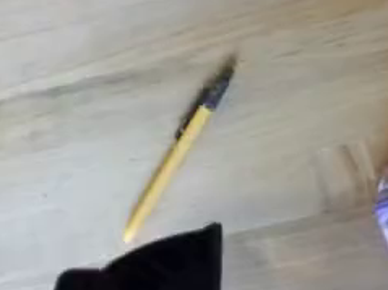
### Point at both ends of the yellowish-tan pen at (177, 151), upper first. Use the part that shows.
(233, 61) and (123, 240)

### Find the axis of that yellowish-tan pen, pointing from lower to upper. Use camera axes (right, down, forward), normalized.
(0.52, -0.85, 0.05)

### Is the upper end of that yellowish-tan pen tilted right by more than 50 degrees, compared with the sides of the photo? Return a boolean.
false

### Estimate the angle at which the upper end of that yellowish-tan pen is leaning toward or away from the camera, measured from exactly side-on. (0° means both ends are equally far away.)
away by 2 degrees

